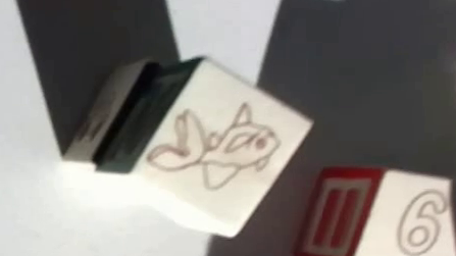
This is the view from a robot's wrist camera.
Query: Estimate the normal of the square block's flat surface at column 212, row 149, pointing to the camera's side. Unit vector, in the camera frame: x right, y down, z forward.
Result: (0.42, 0.00, -0.91)
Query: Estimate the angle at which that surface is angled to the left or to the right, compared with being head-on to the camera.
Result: right by 24°
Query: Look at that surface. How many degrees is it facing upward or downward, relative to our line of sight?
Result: down by 1°
